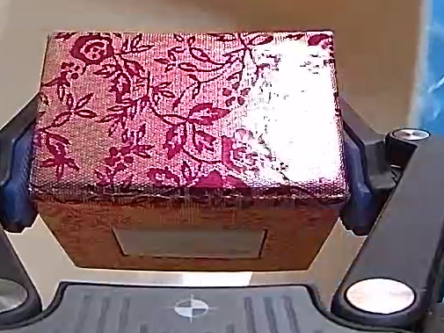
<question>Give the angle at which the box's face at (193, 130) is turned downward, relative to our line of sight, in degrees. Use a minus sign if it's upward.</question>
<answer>-27</answer>
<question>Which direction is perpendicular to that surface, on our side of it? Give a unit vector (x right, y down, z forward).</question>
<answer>(0.01, -0.41, -0.91)</answer>
